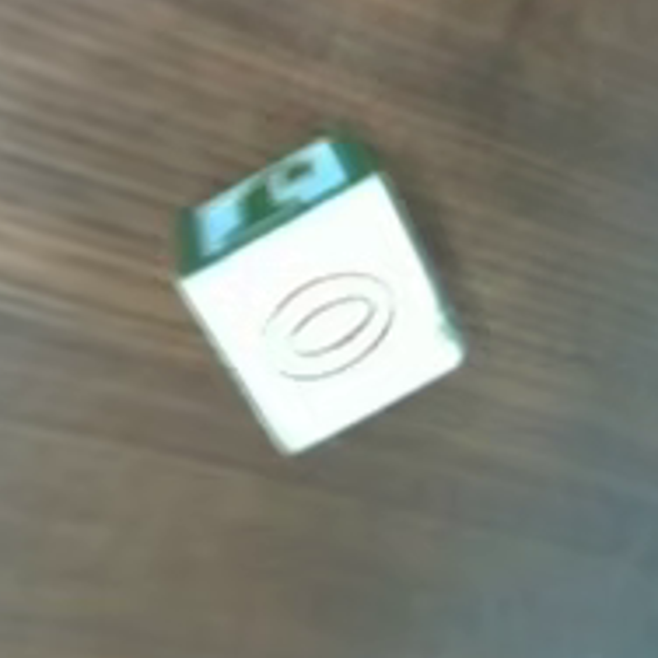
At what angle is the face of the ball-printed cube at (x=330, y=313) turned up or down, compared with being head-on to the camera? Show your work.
Normal (right, down, forward): [0.15, 0.33, -0.93]
Result: 18 degrees down
